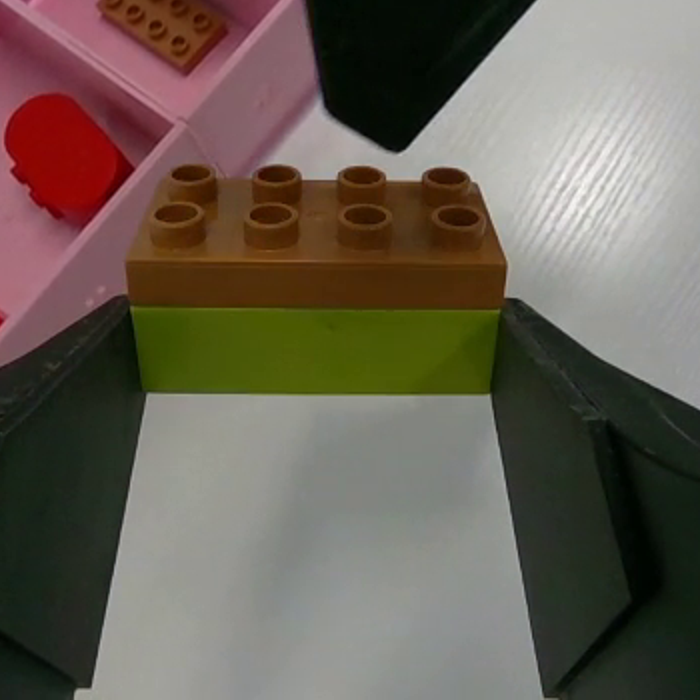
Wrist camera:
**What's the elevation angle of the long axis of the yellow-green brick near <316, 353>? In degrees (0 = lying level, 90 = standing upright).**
9°.

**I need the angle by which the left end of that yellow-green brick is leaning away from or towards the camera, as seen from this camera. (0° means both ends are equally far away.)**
0°.

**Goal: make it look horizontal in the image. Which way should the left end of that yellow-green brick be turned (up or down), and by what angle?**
Turn it 1° down.

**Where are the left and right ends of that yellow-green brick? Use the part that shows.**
<130, 348> and <499, 357>

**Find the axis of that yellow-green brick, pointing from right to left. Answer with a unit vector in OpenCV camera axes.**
[-1.00, -0.02, -0.04]

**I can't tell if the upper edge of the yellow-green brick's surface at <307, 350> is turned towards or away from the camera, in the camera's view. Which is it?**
Towards.

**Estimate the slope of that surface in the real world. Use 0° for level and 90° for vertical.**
46°.

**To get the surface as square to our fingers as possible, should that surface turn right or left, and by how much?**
Turn it 1° left.

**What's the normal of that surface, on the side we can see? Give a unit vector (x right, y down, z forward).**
[0.02, 0.57, -0.82]

